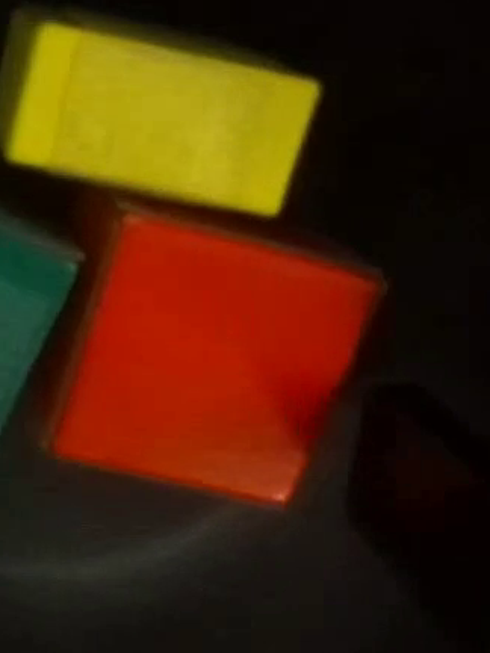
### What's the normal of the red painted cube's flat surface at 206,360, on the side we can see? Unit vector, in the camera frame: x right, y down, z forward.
x=0.29, y=0.37, z=-0.88

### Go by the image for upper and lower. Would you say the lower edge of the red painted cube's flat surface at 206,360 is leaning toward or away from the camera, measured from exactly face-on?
Away from the camera

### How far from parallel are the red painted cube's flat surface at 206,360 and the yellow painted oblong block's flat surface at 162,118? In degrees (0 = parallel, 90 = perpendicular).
2 degrees

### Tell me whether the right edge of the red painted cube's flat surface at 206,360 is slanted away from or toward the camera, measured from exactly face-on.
Away from the camera

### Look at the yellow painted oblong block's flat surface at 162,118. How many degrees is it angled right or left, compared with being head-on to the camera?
12 degrees right

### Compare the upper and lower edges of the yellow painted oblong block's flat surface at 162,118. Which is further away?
The lower edge

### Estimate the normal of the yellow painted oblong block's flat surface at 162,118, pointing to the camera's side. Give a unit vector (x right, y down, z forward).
x=0.26, y=0.35, z=-0.90

